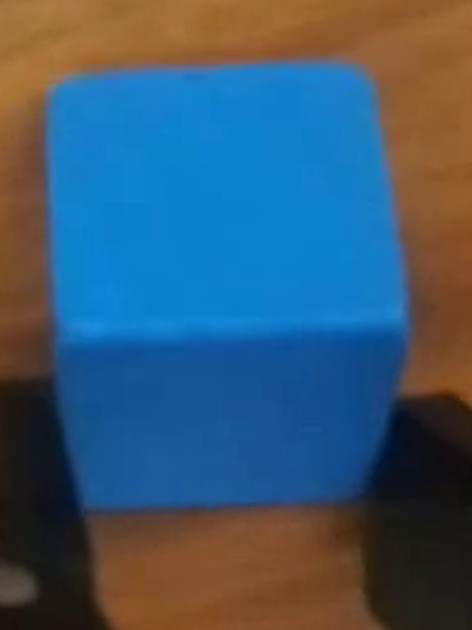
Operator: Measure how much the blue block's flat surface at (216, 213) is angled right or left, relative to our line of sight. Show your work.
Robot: Normal (right, down, forward): (0.00, -0.57, -0.82)
Result: Left by 1 degree.
